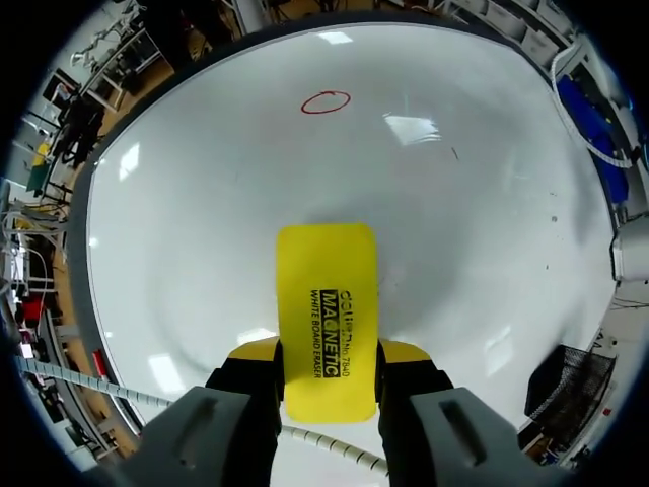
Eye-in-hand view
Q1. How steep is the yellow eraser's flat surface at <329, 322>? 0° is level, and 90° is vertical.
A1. 6°

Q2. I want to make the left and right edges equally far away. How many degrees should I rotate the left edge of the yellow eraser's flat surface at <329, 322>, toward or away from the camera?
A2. 0°

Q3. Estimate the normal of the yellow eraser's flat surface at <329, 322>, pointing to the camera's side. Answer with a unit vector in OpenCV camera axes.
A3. (-0.02, -0.20, -0.98)

